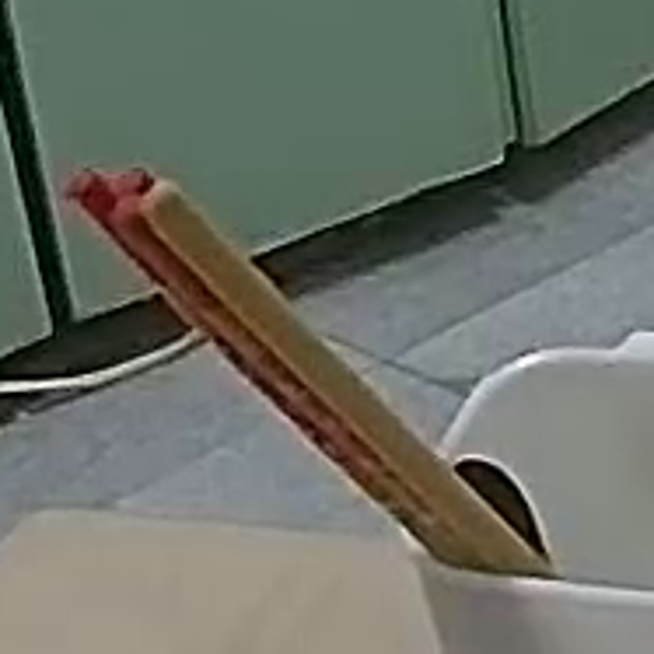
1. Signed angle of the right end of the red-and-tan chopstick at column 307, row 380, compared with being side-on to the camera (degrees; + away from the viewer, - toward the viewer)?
34
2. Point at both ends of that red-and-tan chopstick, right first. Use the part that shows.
column 526, row 594 and column 93, row 161
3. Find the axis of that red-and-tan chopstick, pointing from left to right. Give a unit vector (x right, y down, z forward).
(0.59, 0.60, 0.54)
